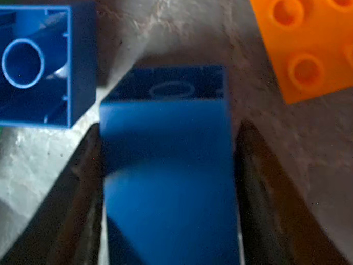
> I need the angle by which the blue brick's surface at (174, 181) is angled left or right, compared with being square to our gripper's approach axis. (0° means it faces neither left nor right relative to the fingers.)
9° left
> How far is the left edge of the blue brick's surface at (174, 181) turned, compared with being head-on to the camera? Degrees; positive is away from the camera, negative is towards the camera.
7
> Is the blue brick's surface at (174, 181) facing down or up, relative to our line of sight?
down
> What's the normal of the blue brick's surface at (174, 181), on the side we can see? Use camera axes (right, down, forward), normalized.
(-0.10, 0.39, -0.92)
